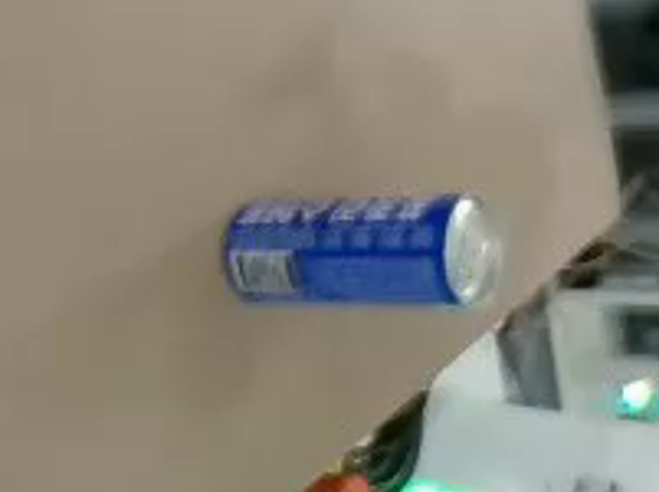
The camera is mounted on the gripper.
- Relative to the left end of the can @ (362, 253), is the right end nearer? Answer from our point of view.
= Yes.
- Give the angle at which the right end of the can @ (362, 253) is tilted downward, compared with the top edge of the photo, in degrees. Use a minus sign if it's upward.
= 1
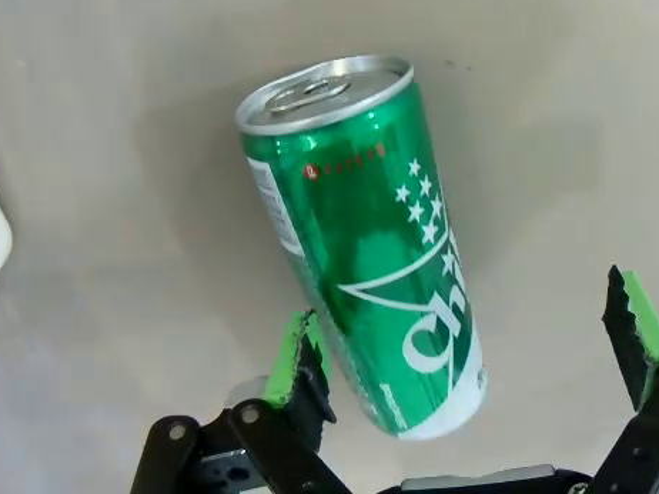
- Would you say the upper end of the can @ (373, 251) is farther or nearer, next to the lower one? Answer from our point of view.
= Nearer.
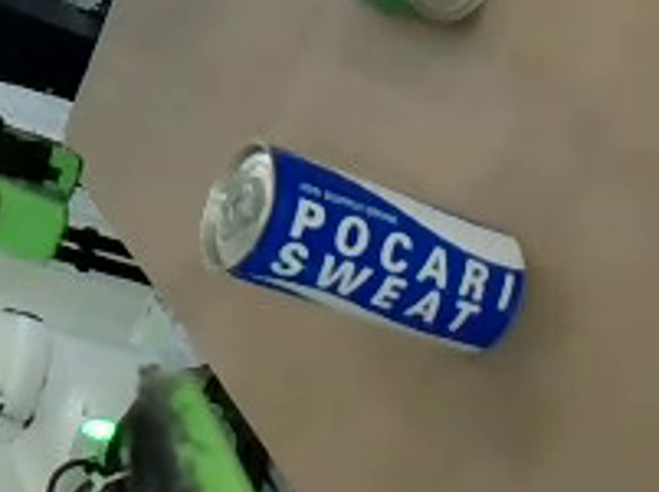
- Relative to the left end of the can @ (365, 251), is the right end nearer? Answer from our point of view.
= No.
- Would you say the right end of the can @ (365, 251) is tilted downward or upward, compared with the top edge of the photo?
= Downward.
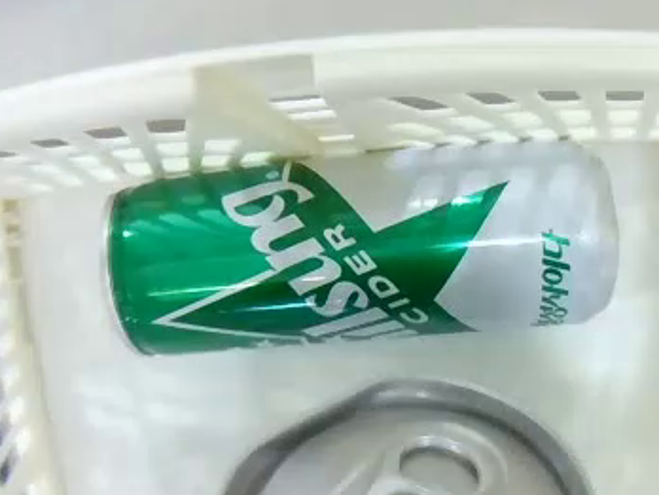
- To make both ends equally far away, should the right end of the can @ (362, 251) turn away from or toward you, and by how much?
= Turn it 4 degrees away from me.
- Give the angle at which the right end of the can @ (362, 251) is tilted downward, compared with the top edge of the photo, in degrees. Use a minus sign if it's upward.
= -5
